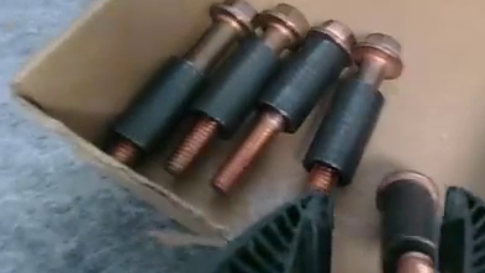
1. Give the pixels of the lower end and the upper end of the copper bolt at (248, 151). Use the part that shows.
(216, 190) and (278, 113)
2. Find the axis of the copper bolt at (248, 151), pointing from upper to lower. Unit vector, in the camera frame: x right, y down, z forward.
x=-0.62, y=0.77, z=-0.19
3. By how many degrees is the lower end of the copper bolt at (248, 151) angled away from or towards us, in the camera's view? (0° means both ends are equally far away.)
10 degrees towards us
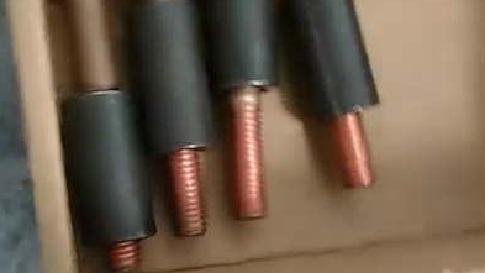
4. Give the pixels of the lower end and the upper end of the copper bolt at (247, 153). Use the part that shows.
(248, 218) and (245, 86)
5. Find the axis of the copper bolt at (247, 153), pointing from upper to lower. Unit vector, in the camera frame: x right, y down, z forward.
x=0.04, y=1.00, z=-0.05
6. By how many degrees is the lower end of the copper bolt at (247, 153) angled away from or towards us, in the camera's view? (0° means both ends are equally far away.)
1 degree towards us
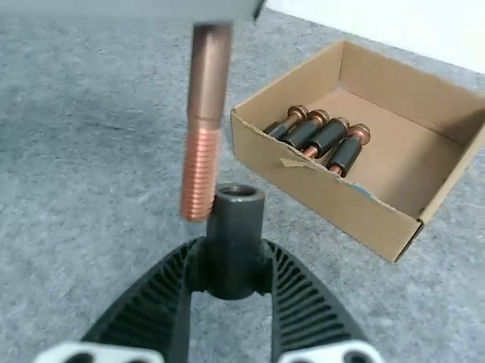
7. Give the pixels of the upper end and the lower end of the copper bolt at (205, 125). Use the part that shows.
(216, 21) and (194, 221)
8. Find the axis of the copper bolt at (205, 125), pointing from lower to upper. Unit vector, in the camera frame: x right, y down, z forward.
x=0.15, y=-0.91, z=-0.38
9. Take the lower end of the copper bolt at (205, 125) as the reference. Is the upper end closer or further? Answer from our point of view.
closer
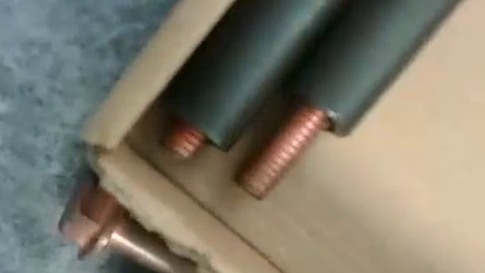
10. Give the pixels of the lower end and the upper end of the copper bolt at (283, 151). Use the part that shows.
(248, 192) and (320, 107)
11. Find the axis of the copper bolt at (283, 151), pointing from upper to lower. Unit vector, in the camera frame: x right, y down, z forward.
x=-0.62, y=0.78, z=0.06
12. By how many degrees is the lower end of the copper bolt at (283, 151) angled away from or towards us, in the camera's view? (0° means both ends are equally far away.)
2 degrees away from us
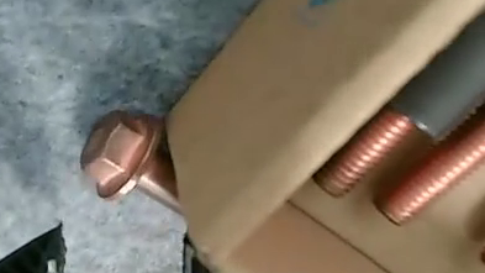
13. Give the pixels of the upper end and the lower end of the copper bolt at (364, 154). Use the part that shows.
(403, 114) and (327, 192)
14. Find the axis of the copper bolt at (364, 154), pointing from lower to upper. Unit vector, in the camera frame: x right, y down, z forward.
x=0.57, y=-0.74, z=-0.37
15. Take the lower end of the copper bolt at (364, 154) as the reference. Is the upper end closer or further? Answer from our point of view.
closer
